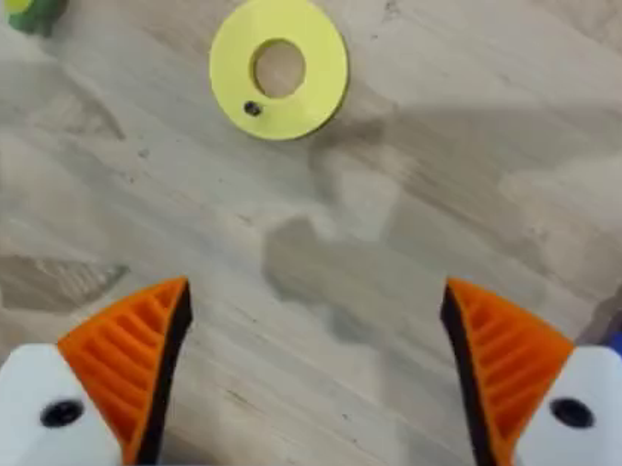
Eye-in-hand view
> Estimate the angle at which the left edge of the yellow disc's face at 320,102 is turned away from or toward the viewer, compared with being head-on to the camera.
away by 6 deg
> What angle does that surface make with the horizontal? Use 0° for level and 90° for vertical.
1 deg
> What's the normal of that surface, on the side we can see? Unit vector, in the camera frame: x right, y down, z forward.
(-0.12, 0.18, -0.98)
